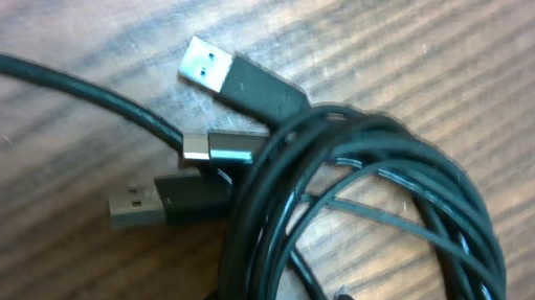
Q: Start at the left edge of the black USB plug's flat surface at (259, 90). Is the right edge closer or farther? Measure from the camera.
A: Farther.
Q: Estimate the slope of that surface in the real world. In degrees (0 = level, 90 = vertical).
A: 2°.
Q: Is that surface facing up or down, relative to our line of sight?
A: Up.
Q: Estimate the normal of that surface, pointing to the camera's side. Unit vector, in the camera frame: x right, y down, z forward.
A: x=0.20, y=-0.08, z=-0.98
